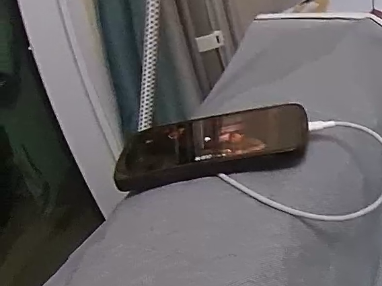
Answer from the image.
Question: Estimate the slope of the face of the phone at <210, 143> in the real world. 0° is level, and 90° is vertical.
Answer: 9°

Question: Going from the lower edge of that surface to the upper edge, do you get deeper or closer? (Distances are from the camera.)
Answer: Deeper

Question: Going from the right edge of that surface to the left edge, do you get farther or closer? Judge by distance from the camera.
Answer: Farther

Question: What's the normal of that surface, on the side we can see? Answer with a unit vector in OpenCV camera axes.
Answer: [-0.26, -0.83, -0.50]

